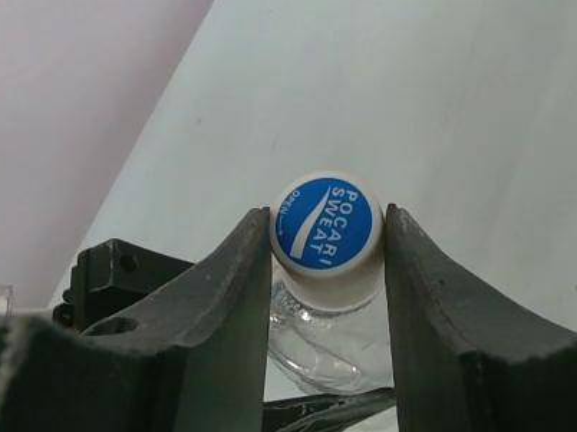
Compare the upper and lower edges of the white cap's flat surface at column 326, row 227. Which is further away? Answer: the upper edge
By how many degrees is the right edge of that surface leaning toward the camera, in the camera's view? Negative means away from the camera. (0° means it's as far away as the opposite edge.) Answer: 4
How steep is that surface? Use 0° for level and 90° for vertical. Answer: 30 degrees
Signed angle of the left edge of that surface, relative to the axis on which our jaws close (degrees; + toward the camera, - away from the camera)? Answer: -3
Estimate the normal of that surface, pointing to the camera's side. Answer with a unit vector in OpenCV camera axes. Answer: [-0.13, -0.23, -0.96]
